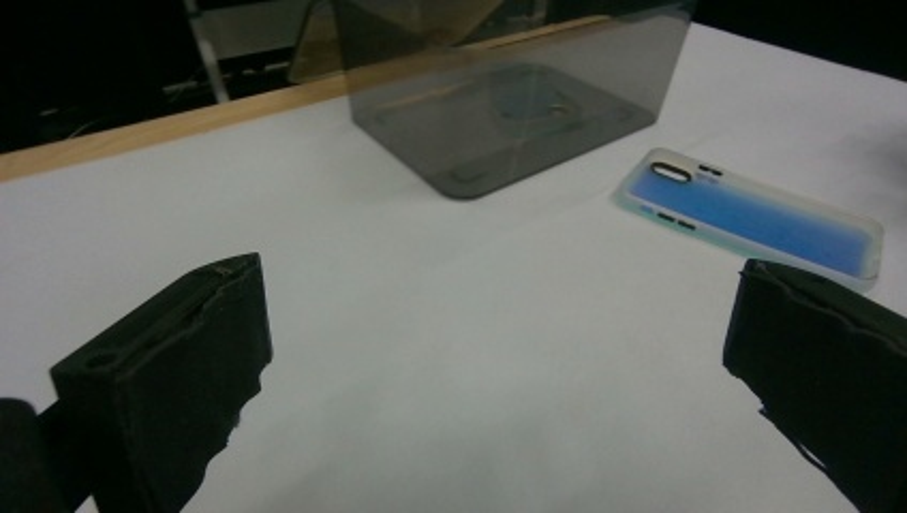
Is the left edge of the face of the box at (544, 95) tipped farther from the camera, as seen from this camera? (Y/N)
N
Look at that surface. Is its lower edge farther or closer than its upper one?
farther
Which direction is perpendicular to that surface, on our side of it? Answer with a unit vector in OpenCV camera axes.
[0.57, 0.58, -0.58]
